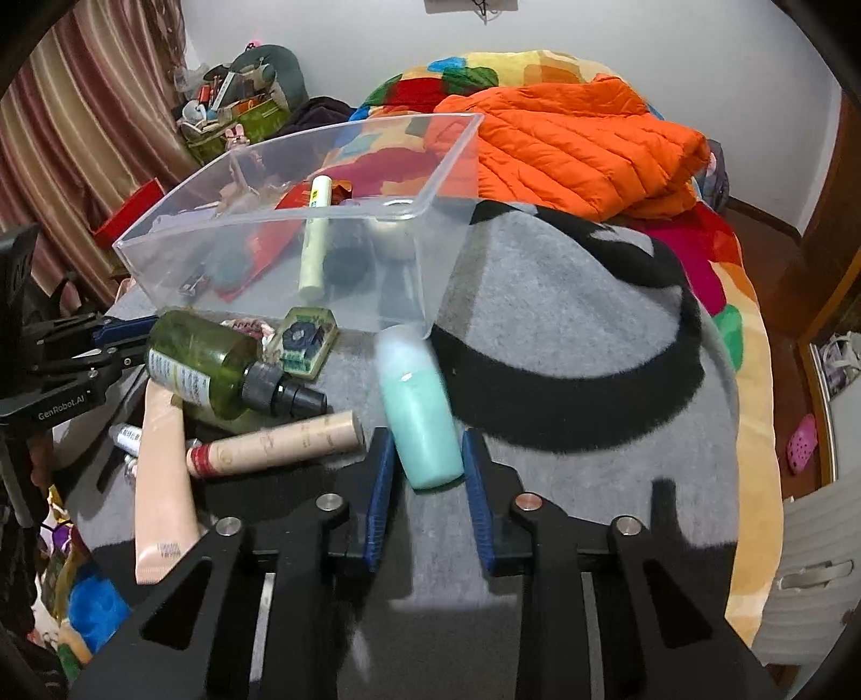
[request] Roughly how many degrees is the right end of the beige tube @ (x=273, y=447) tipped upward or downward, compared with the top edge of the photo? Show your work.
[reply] Ends: right (x=361, y=426); left (x=186, y=466)
Result: 13 deg up
